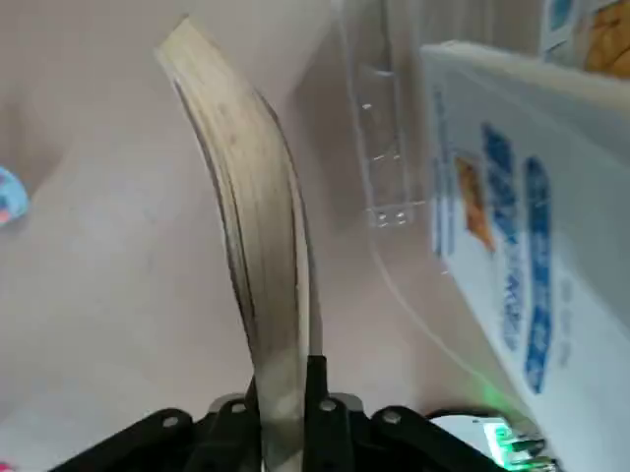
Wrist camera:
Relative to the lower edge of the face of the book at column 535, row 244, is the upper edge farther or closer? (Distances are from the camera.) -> Closer.
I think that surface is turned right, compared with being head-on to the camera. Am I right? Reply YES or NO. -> NO
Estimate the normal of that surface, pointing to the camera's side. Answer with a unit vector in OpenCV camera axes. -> [-0.97, 0.25, 0.05]
